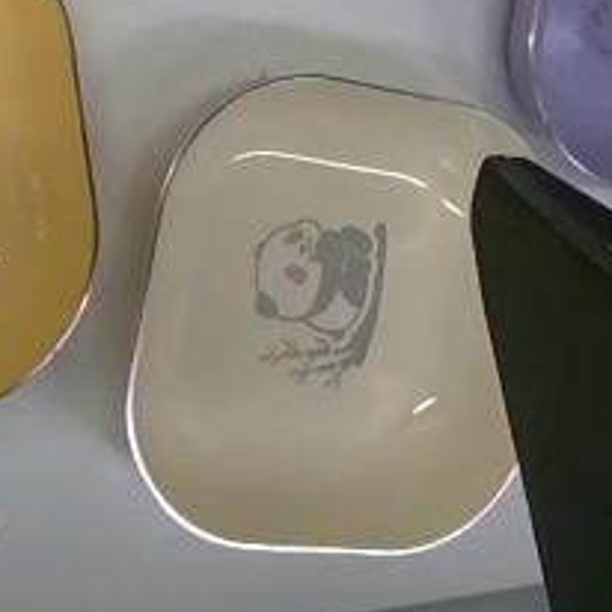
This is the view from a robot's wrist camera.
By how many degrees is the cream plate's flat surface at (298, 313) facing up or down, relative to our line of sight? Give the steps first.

Normal (right, down, forward): [0.43, 0.20, -0.88]
Result: 13° down

